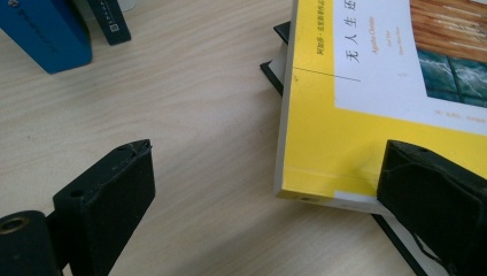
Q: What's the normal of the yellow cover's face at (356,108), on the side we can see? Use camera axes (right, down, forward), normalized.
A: x=0.12, y=-0.39, z=-0.91
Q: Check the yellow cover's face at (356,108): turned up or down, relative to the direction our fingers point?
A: Up.
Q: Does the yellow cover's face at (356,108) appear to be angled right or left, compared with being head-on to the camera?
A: Right.
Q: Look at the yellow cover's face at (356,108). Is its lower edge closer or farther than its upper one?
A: Closer.
